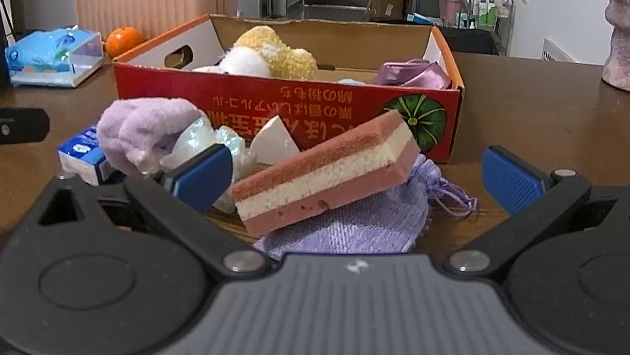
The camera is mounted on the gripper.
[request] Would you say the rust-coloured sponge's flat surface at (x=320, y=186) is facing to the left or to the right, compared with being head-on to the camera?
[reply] Left.
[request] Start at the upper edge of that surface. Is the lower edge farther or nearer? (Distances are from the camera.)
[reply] Farther.
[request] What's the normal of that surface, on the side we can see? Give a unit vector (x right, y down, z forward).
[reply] x=-0.31, y=0.31, z=-0.90
